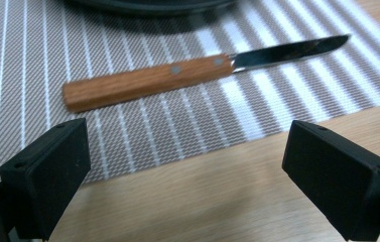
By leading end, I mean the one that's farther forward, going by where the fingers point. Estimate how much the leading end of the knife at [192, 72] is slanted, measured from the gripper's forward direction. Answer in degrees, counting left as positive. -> -69
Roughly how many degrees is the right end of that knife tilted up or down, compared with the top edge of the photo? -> 12° up
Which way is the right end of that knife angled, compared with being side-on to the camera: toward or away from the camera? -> Away
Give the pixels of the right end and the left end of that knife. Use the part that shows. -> [349, 38] and [63, 100]
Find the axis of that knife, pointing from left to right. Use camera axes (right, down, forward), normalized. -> [0.89, -0.26, 0.38]
